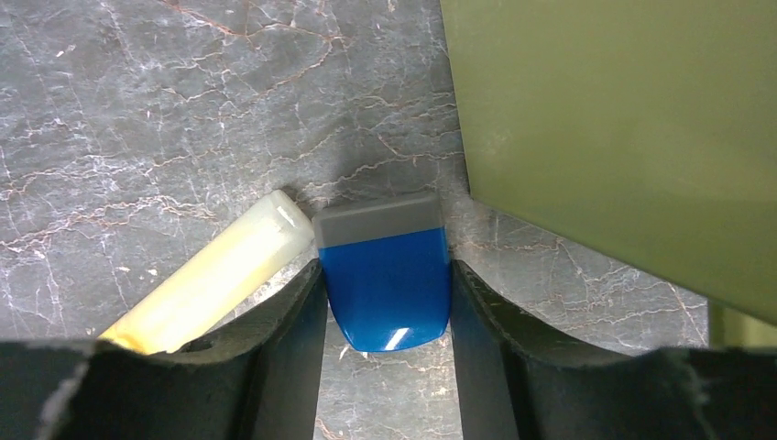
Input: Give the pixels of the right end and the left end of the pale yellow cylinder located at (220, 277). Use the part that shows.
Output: (304, 213) and (118, 356)
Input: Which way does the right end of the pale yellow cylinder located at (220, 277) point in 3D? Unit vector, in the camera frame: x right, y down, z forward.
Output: x=0.80, y=-0.60, z=-0.06
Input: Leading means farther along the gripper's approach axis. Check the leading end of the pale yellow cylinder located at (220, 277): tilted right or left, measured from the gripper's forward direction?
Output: Right
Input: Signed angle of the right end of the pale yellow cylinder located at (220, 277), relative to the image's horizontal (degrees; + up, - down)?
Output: 38
